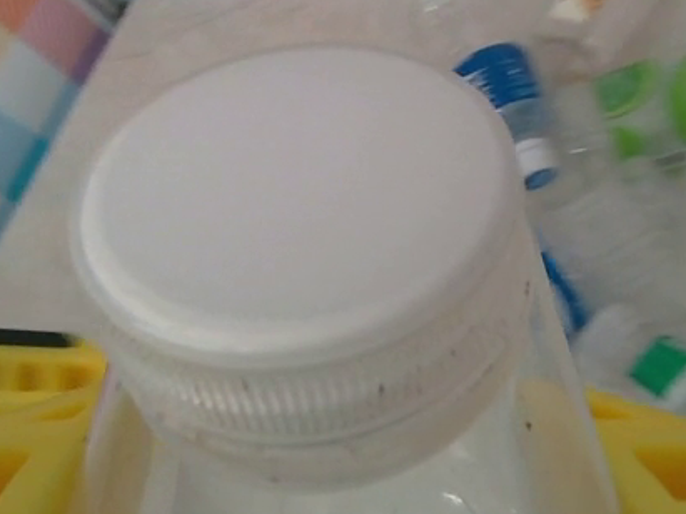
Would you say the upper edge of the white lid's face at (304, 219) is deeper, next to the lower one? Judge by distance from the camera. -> yep
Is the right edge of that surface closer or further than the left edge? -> closer
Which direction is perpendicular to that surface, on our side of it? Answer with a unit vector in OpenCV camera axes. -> [-0.09, -0.59, -0.80]
